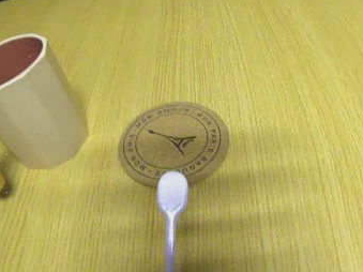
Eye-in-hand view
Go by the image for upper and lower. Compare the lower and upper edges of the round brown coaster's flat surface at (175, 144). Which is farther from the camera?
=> upper
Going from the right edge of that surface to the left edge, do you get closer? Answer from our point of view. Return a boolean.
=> false
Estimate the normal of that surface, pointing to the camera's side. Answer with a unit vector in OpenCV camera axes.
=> x=-0.16, y=-0.63, z=-0.76
